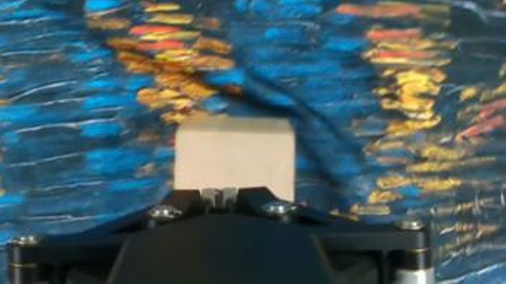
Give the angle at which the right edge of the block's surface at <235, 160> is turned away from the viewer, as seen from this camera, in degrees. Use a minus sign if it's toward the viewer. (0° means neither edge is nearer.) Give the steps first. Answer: Normal (right, down, forward): x=0.04, y=0.14, z=-0.99
Result: 1
